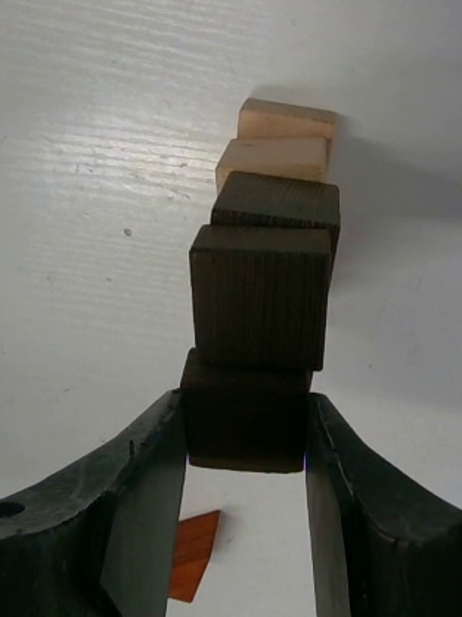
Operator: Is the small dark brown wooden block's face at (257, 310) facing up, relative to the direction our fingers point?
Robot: Yes.
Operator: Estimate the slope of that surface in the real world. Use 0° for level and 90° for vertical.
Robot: 0 degrees.
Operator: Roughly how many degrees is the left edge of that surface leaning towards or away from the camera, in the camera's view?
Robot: 7 degrees away.
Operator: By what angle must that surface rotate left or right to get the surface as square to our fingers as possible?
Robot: Turn it 5 degrees right.
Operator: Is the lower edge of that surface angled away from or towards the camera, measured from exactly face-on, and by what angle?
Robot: 31 degrees away.
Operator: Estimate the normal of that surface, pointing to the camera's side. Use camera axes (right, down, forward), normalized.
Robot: (-0.15, 0.51, -0.85)
